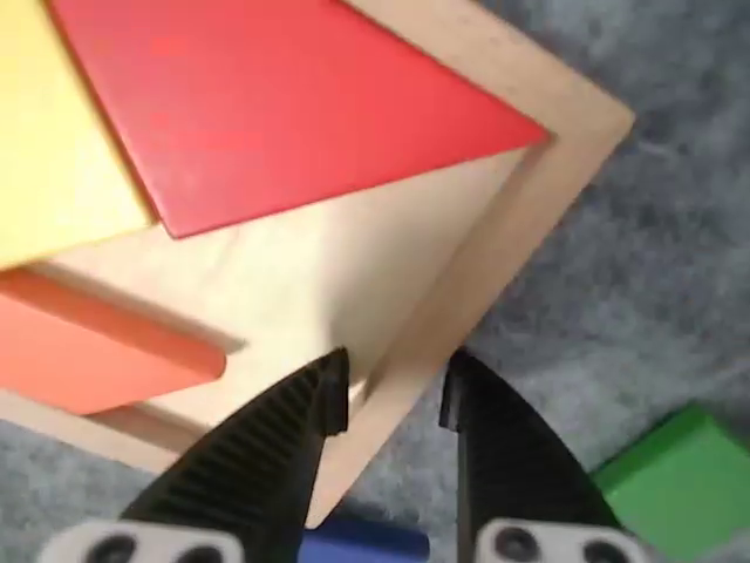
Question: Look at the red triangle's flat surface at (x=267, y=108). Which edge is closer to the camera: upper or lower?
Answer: the upper edge

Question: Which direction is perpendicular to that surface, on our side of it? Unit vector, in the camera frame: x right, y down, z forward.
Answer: x=-0.01, y=0.47, z=-0.88

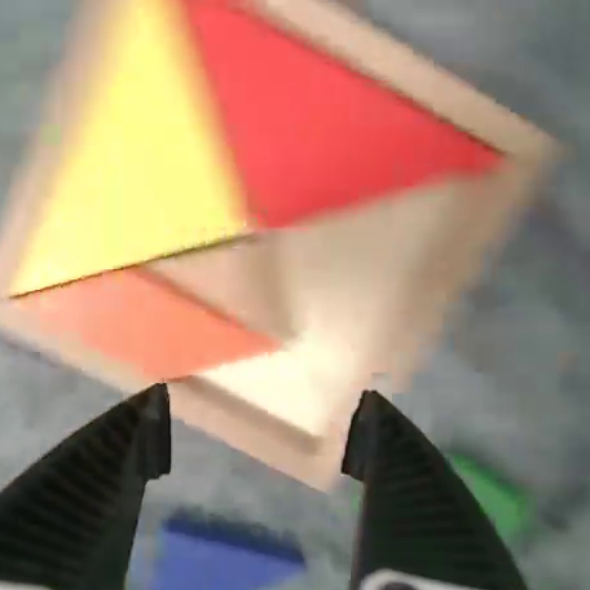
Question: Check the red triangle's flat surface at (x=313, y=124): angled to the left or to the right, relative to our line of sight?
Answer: to the right

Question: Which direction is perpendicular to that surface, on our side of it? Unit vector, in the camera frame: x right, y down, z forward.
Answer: x=0.12, y=0.29, z=-0.95

